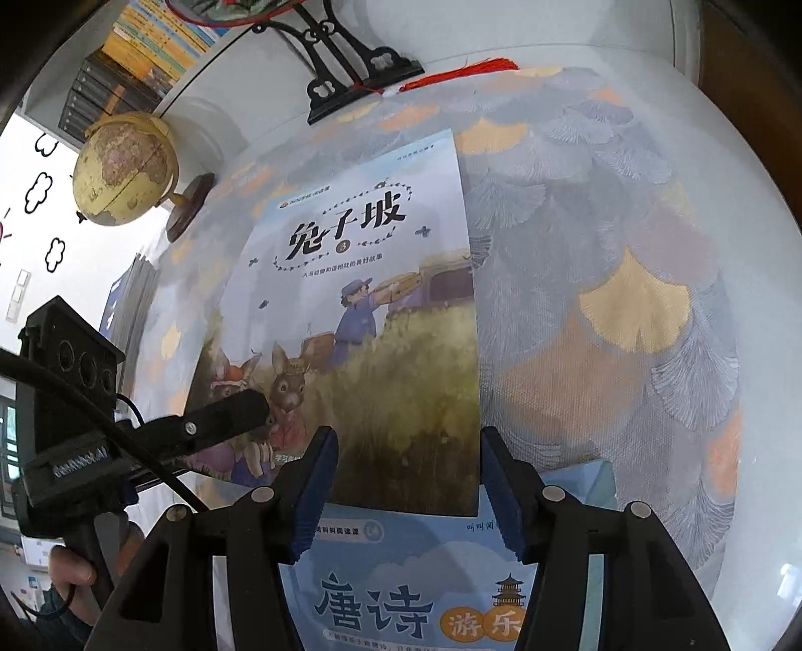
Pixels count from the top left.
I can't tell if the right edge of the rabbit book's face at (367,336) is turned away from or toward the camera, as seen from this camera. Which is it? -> toward
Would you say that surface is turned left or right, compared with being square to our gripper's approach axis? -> left
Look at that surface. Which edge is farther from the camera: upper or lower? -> upper
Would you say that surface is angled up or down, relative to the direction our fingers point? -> up
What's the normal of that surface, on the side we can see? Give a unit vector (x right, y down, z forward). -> [-0.36, -0.42, -0.83]
